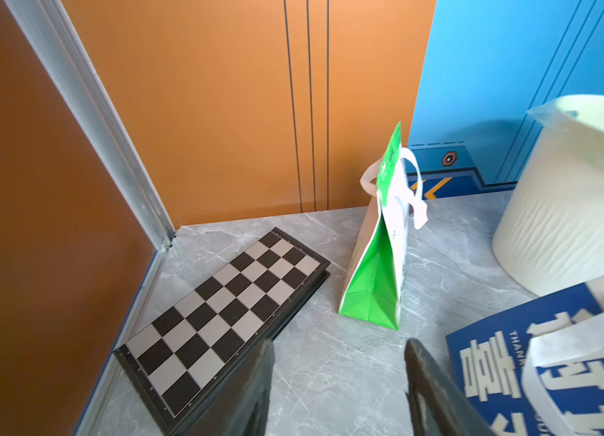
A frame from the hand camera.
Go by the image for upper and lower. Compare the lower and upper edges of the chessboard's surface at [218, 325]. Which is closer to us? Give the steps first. Normal (right, down, forward): [-0.06, -0.76, -0.65]
Result: lower
